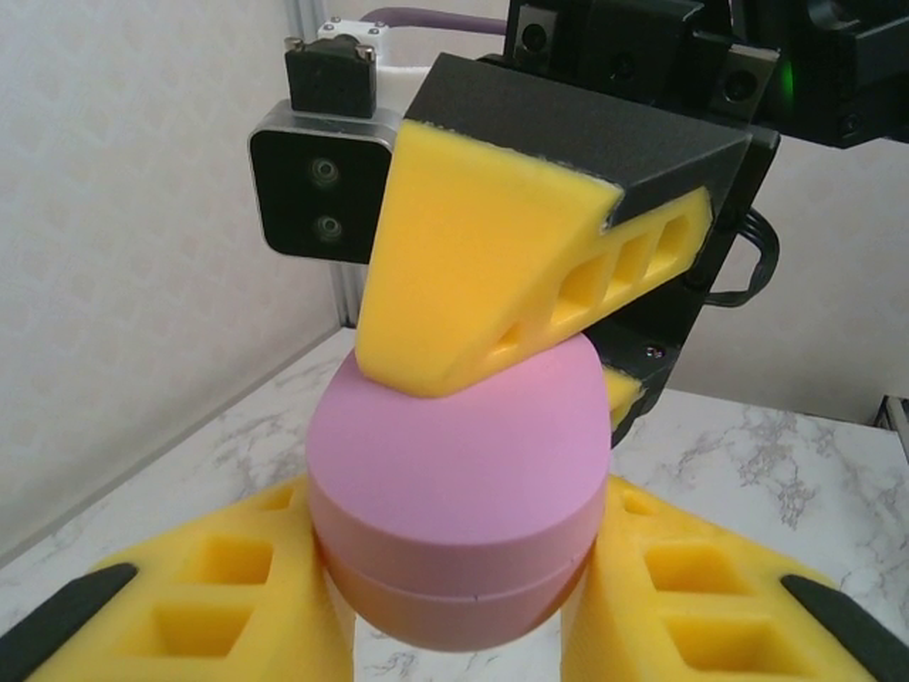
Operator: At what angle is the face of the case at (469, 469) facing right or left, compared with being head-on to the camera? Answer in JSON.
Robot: {"direction": "left", "degrees": 1}
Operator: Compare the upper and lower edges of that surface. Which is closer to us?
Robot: Lower.
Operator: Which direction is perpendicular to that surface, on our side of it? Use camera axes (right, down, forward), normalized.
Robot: x=-0.03, y=-0.81, z=-0.58
